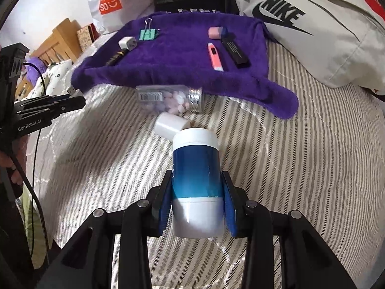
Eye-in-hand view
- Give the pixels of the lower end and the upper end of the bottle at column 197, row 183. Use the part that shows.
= column 198, row 238 and column 195, row 128
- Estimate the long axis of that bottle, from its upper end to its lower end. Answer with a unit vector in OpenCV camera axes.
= (0.01, 0.94, -0.35)
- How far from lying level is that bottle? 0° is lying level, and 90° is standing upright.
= 1 degree
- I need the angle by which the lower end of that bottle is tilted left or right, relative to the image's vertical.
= right by 1 degree
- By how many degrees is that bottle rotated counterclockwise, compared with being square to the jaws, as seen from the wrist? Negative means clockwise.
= 2
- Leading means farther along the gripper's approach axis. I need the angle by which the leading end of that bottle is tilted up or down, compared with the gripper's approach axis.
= up by 52 degrees
